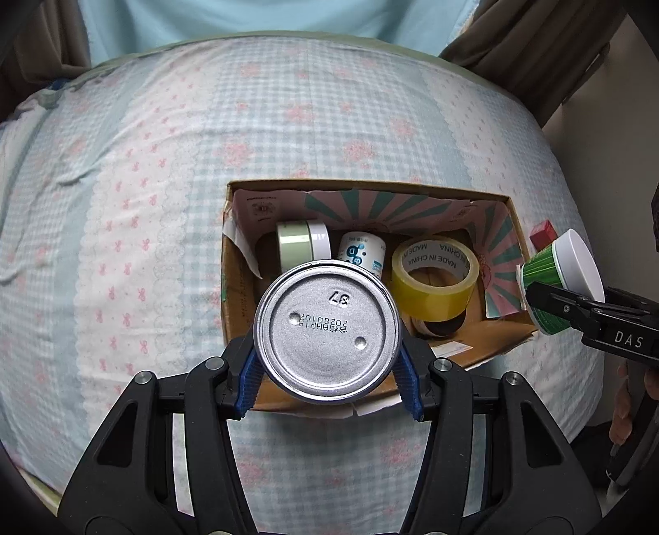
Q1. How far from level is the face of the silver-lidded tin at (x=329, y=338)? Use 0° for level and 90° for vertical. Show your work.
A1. Normal (right, down, forward): [0.02, -0.32, -0.95]
Up: [0.18, -0.23, -0.96]
Result: 10 degrees

